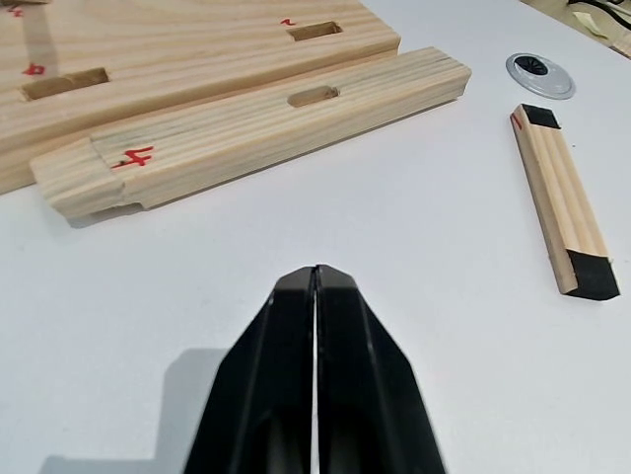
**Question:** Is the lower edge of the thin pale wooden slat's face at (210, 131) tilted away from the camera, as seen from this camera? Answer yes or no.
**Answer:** No.

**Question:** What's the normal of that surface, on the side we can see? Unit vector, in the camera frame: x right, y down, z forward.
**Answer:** [0.17, -0.44, -0.88]

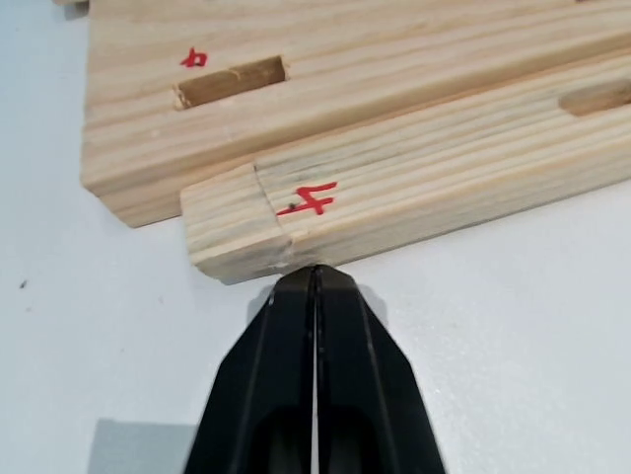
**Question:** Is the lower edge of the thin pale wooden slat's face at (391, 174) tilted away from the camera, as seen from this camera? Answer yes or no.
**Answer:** No.

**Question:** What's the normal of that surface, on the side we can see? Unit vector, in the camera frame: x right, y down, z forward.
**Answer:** [-0.09, -0.44, -0.90]

